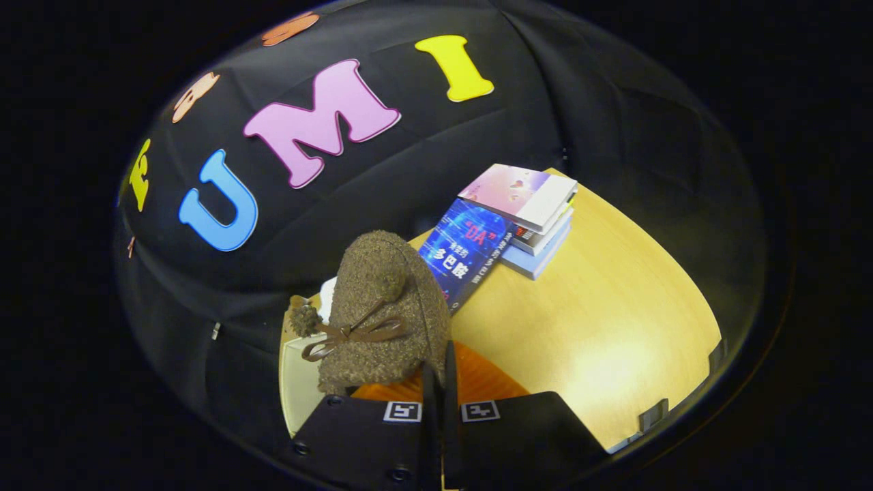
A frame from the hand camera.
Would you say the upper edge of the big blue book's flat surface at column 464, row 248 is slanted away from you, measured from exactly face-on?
Yes
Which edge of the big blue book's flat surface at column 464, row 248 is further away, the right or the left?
The left edge
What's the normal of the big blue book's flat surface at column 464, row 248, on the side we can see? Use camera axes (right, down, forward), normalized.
x=-0.62, y=-0.39, z=-0.68
